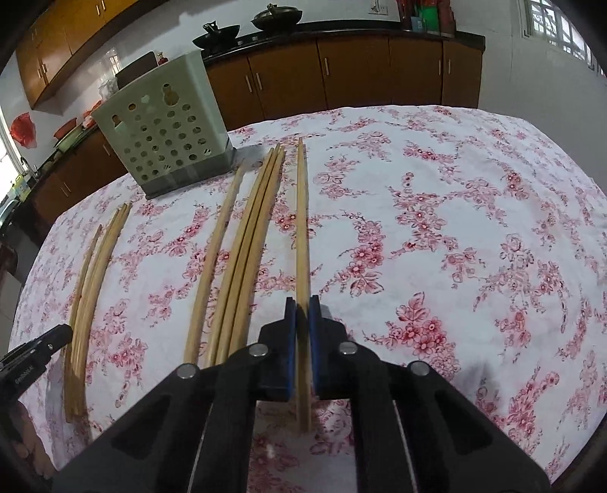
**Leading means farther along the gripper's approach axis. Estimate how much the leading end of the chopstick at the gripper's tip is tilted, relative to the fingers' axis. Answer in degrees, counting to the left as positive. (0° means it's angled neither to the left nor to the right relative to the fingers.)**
0

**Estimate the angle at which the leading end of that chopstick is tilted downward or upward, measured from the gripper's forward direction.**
37 degrees up.

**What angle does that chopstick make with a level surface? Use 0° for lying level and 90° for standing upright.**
1 degree.

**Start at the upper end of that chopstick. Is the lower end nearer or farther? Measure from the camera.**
Nearer.

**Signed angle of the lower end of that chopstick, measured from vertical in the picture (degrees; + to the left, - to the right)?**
0

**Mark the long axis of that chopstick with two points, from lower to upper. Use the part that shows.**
(302, 432) and (302, 137)

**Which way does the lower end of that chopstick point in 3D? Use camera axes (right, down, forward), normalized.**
x=0.00, y=0.78, z=-0.63

